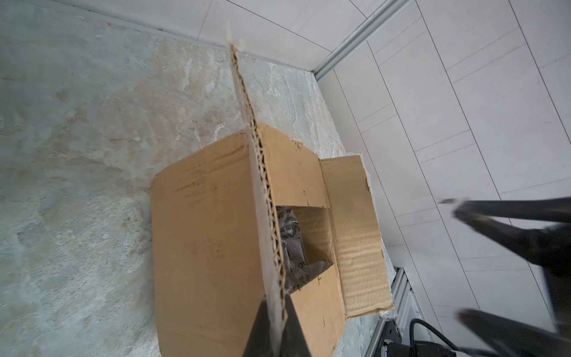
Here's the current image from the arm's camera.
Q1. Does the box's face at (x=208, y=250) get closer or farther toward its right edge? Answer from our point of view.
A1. closer

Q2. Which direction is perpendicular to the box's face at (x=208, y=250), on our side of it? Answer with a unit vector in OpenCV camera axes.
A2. (-0.53, -0.10, -0.84)

